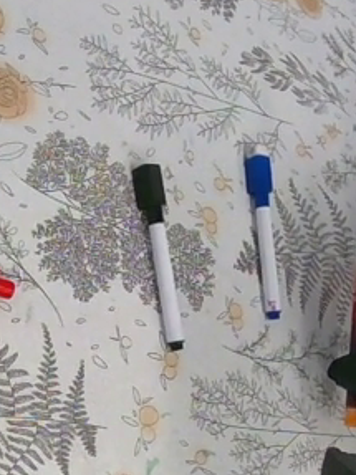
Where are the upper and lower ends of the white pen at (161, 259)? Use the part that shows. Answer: (145, 164) and (177, 350)
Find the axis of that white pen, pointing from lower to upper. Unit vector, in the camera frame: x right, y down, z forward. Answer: (-0.17, -0.97, 0.18)
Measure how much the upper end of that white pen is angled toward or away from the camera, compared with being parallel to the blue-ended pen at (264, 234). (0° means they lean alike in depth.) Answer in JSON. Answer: {"direction": "toward", "degrees": 4}
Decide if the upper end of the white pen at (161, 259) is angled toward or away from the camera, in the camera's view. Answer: away
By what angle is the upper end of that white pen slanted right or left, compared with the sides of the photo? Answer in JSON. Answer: {"direction": "left", "degrees": 10}
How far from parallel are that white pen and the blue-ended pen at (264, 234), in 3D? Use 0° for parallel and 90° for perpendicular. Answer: 5°
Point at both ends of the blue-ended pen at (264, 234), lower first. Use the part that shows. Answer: (273, 318) and (255, 146)
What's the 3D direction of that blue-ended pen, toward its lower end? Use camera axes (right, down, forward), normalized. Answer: (0.10, 0.97, -0.24)
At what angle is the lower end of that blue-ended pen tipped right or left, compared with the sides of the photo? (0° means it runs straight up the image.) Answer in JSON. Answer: {"direction": "right", "degrees": 6}
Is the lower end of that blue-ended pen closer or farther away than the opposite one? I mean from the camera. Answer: closer
